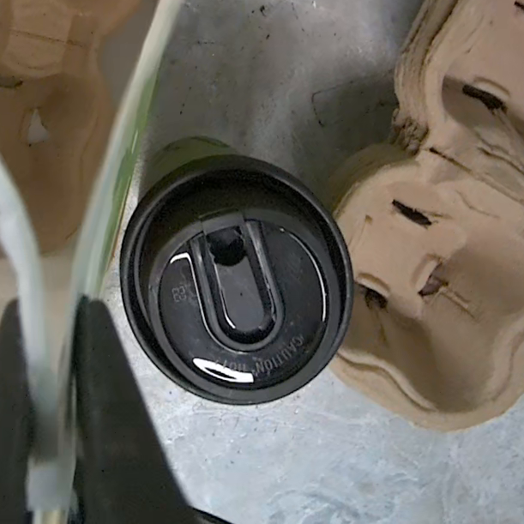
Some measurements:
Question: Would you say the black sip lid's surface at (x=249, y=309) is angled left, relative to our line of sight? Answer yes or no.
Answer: No.

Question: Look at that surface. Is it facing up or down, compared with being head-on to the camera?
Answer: Down.

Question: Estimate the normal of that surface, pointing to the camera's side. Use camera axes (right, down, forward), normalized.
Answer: [0.27, 0.40, -0.87]

